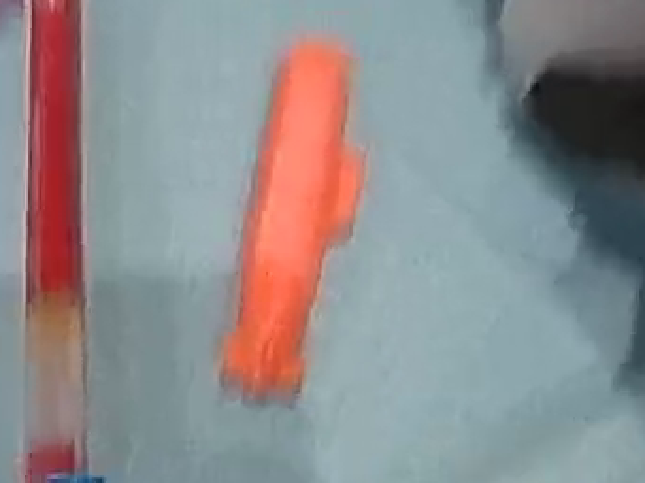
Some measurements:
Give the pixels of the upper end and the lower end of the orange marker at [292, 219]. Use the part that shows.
[321, 39] and [261, 399]

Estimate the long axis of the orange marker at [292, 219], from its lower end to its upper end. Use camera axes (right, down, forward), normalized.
x=0.14, y=-0.88, z=0.45

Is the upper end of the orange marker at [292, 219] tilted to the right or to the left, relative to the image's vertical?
To the right.

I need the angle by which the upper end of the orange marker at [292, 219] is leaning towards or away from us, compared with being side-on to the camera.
Away from us by 28°.

